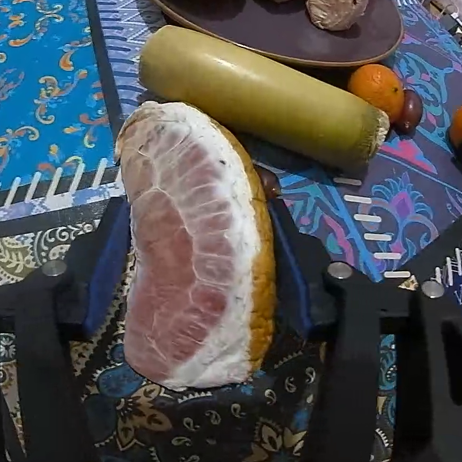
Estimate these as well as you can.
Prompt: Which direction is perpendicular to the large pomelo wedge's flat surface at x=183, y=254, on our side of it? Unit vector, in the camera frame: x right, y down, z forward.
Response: x=-0.35, y=-0.15, z=-0.92

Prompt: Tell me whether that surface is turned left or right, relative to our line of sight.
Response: left

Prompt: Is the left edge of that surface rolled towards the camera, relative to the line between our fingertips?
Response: no

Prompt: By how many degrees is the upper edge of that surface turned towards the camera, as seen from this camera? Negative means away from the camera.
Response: -7

